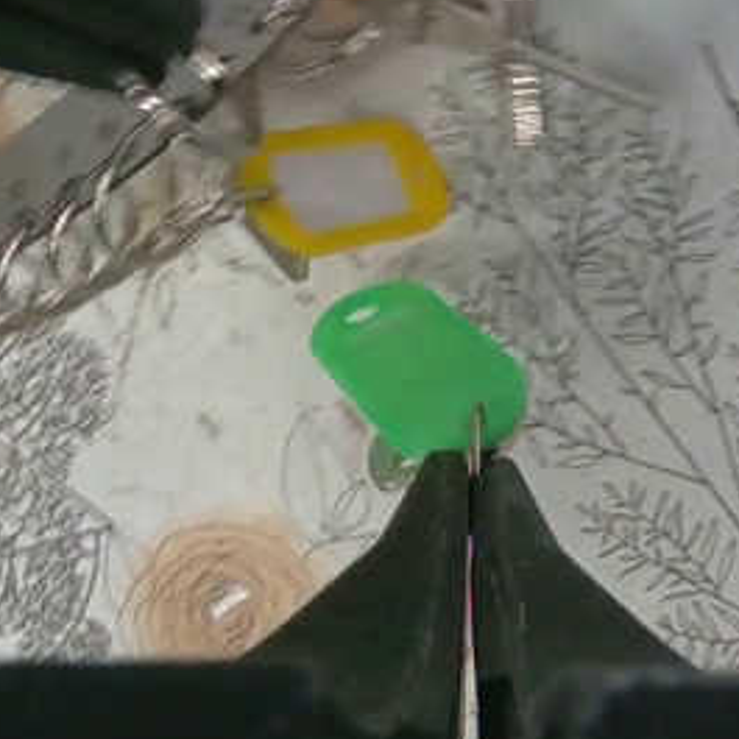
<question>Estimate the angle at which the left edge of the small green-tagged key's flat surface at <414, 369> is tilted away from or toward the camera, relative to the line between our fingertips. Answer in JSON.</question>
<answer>{"direction": "away", "degrees": 16}</answer>
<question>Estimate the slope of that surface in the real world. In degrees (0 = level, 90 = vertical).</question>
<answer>62°.</answer>
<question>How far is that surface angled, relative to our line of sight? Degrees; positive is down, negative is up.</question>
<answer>-55</answer>
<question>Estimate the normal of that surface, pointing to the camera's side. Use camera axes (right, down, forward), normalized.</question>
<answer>x=-0.33, y=-0.78, z=-0.54</answer>
